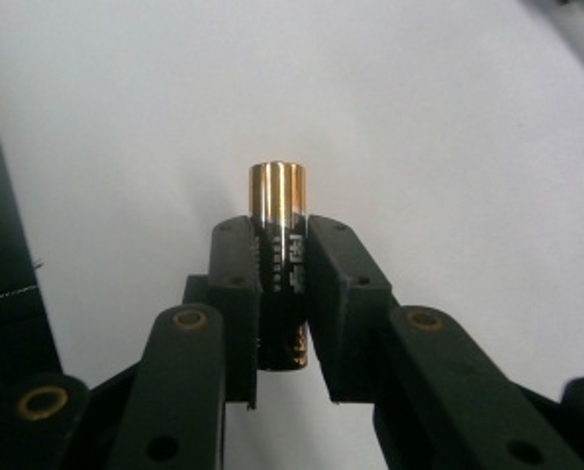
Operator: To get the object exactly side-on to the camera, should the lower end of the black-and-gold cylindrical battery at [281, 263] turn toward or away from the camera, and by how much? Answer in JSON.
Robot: {"turn": "away", "degrees": 7}
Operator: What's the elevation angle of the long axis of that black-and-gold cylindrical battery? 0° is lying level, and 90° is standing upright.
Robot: 4°
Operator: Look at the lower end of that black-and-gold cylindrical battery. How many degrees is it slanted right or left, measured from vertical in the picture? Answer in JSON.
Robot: {"direction": "right", "degrees": 2}
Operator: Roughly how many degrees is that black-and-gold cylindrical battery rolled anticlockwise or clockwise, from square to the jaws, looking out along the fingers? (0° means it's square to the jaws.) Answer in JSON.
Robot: {"direction": "anticlockwise", "degrees": 2}
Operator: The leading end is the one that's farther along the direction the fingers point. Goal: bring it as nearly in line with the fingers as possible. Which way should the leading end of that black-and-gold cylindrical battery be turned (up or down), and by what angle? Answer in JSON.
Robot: {"turn": "down", "degrees": 62}
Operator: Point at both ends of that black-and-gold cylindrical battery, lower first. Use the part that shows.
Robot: [286, 369] and [277, 161]
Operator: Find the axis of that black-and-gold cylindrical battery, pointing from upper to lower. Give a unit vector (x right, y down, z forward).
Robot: (0.05, 0.98, -0.17)
